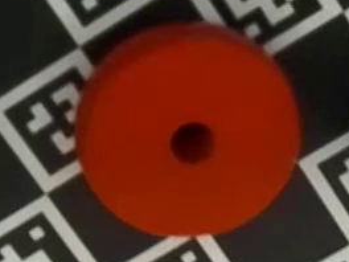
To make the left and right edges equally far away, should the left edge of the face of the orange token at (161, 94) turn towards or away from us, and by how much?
Turn it away from us by 13 deg
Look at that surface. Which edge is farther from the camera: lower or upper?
Lower
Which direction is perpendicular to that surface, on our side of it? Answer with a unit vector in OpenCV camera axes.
x=0.21, y=0.46, z=-0.86
